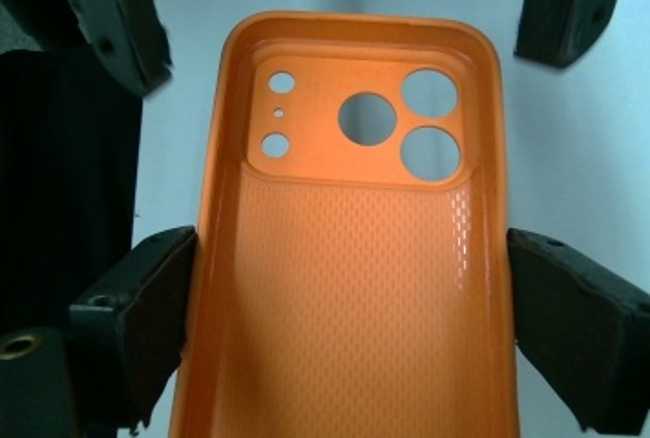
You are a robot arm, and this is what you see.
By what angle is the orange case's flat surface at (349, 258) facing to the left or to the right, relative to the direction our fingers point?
to the left by 2°
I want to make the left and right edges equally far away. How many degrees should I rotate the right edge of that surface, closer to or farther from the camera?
turn it closer to the camera by 4°
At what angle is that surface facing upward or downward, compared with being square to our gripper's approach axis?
upward by 30°
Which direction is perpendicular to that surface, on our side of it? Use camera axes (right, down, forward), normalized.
[0.01, -0.21, -0.98]
